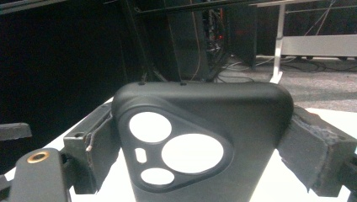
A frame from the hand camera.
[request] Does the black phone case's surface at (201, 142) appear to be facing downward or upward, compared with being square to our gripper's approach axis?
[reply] Down
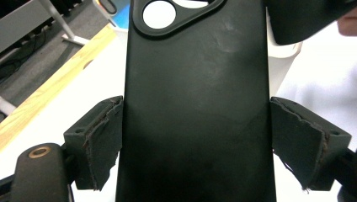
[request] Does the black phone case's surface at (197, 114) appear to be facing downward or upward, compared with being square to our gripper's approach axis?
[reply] Up
